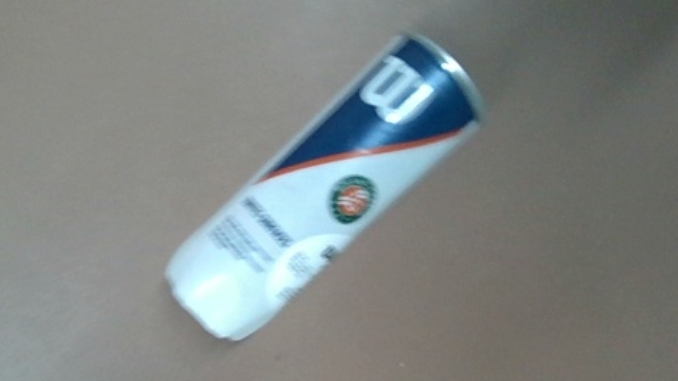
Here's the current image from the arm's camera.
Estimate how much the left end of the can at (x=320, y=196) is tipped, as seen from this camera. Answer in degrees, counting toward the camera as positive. 2
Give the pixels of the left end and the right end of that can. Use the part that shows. (x=194, y=317) and (x=458, y=63)
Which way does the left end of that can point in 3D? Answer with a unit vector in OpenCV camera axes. (-0.72, 0.69, -0.06)
